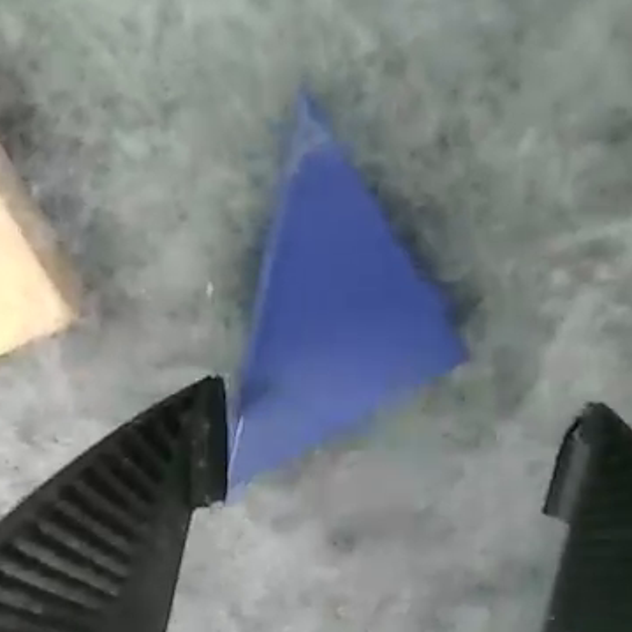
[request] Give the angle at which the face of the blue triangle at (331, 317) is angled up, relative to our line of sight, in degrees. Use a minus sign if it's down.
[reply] -23
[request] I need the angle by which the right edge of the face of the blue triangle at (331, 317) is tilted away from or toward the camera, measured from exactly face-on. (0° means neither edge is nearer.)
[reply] Away by 4 degrees.
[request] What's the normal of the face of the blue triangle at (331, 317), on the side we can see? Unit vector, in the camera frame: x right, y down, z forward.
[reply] (0.05, 0.39, -0.92)
